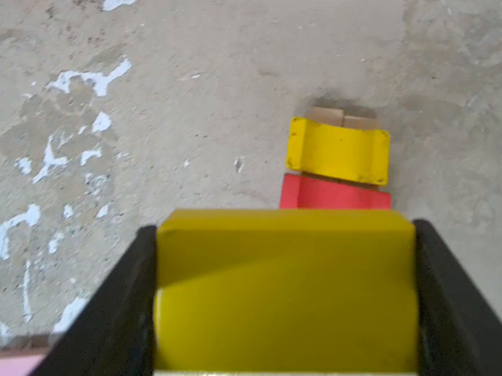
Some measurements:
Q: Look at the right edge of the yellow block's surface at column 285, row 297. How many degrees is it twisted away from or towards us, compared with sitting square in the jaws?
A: towards by 1 degree
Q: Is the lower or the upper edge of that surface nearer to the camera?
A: upper
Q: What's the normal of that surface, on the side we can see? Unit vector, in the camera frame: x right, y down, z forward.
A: (-0.07, 0.16, -0.98)
